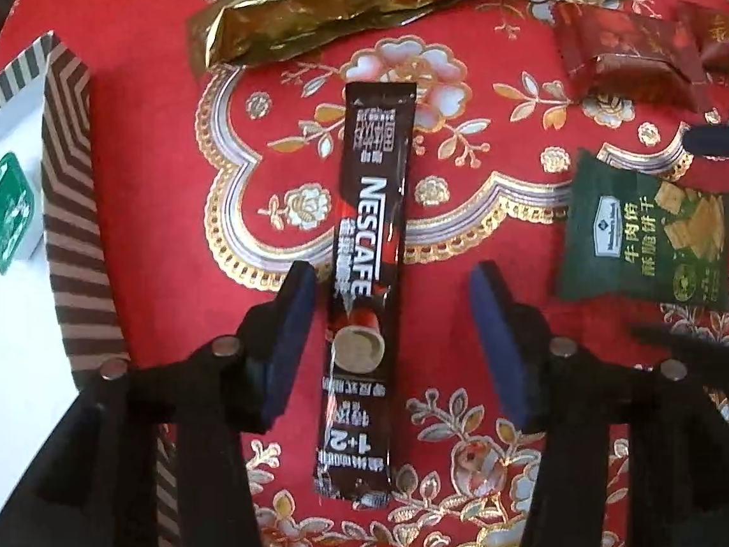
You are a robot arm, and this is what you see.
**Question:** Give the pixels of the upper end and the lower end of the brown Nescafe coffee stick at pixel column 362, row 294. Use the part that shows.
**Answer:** column 380, row 80 and column 348, row 505

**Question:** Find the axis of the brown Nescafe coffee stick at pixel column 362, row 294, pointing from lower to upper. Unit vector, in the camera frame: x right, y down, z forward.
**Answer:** x=0.08, y=-0.99, z=0.08

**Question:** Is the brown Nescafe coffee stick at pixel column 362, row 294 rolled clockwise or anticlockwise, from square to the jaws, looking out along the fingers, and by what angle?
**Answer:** clockwise by 5 degrees

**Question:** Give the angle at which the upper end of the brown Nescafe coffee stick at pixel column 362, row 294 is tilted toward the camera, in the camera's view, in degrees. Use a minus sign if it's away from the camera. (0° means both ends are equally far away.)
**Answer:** -2

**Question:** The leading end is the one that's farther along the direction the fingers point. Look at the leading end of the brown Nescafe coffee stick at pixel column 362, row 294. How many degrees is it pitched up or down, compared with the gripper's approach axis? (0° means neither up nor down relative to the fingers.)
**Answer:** up by 55 degrees

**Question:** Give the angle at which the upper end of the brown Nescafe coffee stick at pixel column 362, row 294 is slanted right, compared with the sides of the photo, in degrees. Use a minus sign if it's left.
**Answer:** 4

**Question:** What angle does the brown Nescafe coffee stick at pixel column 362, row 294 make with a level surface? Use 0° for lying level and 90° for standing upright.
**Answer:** 0 degrees

